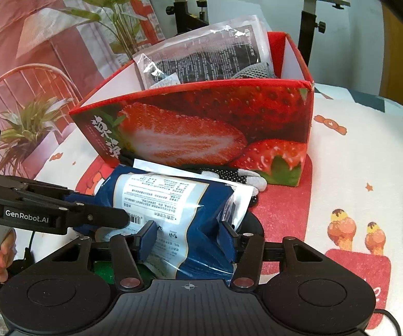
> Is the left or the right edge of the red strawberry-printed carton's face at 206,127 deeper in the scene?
left
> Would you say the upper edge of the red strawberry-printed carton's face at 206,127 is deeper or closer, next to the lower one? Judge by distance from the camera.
closer
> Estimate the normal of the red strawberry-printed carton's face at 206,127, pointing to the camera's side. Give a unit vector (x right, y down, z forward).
x=-0.31, y=0.76, z=-0.58
